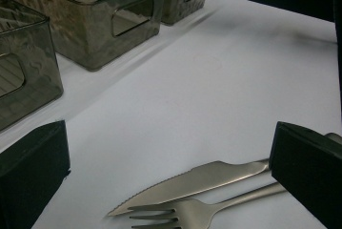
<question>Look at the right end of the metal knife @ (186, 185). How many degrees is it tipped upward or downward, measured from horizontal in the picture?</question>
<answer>Upward by 16 degrees</answer>
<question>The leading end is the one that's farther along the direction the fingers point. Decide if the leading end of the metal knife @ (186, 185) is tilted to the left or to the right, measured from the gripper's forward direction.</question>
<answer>To the right</answer>
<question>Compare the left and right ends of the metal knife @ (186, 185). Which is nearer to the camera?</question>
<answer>The left end</answer>
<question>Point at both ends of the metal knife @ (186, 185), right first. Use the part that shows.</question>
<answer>(268, 161) and (106, 208)</answer>
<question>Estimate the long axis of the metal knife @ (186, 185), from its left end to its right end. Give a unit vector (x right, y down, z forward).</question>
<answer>x=0.91, y=-0.16, z=0.38</answer>
